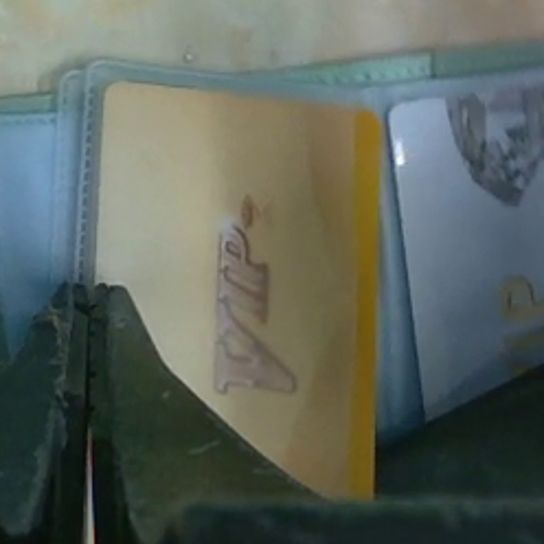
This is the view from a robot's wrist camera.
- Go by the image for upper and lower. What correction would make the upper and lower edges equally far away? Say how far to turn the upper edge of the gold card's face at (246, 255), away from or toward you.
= 0 degrees
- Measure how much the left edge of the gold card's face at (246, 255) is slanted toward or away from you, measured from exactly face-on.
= toward me by 27 degrees
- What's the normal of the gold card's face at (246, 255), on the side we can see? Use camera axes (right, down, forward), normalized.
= x=0.47, y=0.01, z=-0.88
